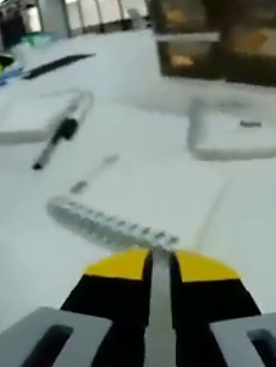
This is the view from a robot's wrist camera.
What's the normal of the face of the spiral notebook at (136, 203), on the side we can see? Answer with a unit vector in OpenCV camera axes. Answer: (-0.05, -0.84, -0.55)
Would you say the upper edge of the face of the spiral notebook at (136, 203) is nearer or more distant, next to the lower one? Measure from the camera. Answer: more distant
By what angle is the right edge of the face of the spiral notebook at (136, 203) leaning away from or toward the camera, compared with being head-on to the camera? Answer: 5 degrees toward
